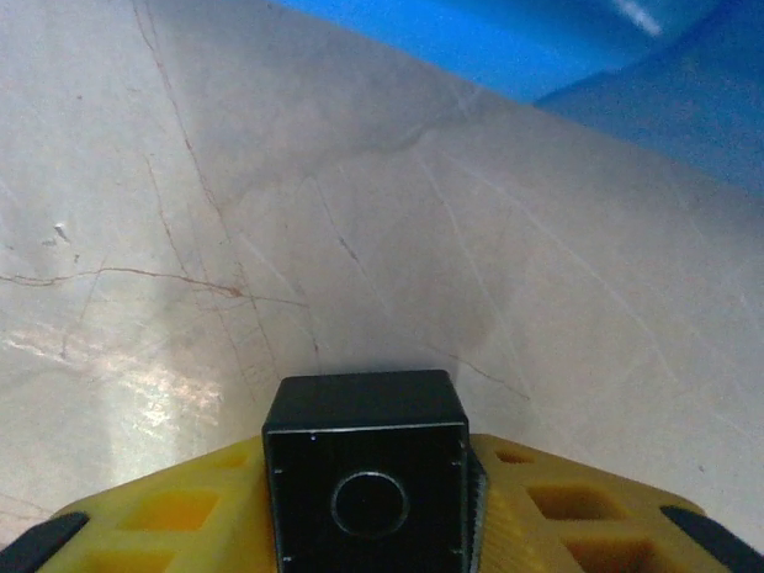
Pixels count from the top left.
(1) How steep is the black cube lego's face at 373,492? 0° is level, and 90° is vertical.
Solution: 4 degrees
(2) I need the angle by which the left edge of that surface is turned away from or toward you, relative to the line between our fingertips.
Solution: 0 degrees
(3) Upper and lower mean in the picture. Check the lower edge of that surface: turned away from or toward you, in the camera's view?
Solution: Away
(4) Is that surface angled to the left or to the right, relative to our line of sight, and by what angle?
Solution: 1 degree right
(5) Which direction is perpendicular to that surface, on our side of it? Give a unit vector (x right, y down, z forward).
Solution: (0.03, 0.17, -0.99)
